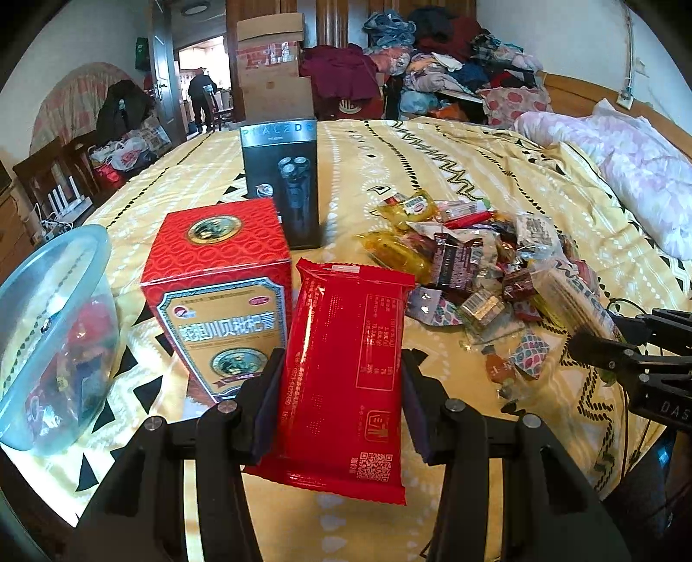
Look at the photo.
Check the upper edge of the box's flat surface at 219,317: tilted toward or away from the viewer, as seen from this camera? toward
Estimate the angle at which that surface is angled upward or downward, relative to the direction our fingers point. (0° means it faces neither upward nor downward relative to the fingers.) down by 27°
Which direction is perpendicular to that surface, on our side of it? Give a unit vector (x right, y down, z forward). x=0.33, y=0.62, z=-0.71
